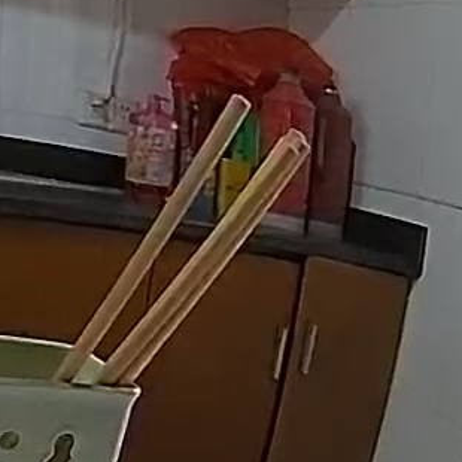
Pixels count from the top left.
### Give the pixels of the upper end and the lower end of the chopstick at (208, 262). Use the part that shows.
(301, 135) and (108, 386)

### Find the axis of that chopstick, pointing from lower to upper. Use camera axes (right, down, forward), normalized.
(0.63, -0.76, -0.13)

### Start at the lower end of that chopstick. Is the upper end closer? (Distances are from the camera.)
Yes

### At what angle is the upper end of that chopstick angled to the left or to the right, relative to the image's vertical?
38° right

